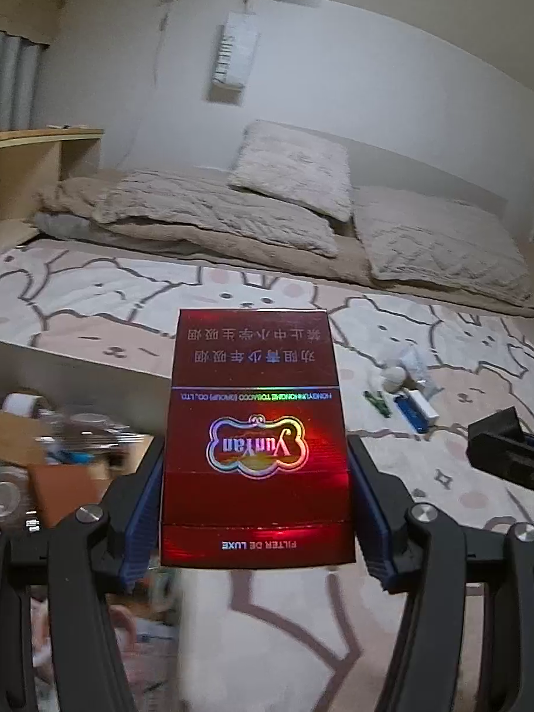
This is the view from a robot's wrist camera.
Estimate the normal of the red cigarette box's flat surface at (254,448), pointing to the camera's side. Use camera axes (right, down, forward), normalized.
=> x=0.07, y=-0.49, z=-0.87
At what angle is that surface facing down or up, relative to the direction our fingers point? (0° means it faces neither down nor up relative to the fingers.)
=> up by 45°
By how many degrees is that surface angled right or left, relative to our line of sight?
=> right by 2°
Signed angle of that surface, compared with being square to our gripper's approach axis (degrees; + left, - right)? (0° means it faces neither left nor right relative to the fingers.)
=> -1
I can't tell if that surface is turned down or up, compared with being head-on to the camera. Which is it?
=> up
